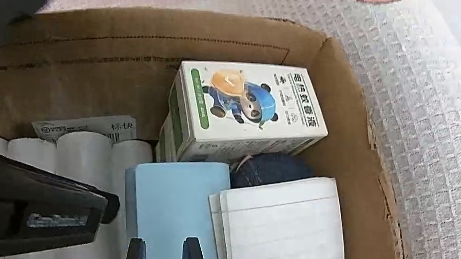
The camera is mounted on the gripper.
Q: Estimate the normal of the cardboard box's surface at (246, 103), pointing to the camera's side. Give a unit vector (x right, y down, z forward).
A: x=0.33, y=-0.38, z=-0.86
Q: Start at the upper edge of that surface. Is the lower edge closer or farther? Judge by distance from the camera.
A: closer
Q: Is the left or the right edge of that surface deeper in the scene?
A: right
